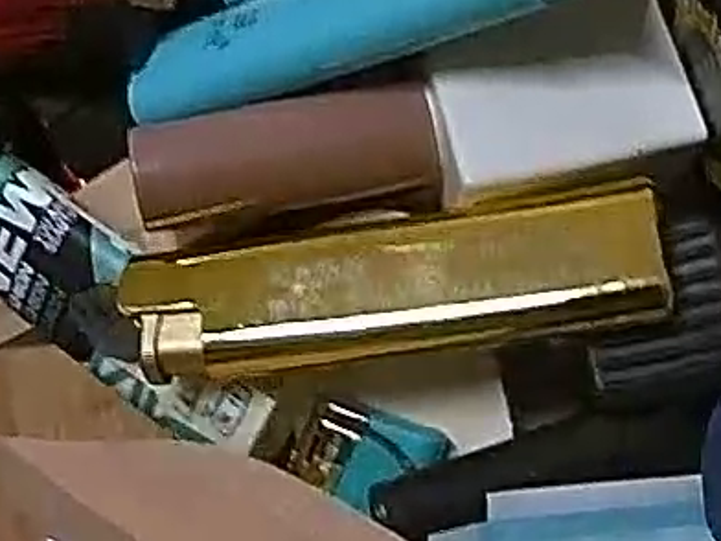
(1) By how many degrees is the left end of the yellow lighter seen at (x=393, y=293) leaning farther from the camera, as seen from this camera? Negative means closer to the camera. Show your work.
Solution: Ends: left (x=121, y=332); right (x=663, y=244)
Axis, right to left (right, down, forward): x=-0.98, y=0.16, z=0.15
Result: 8
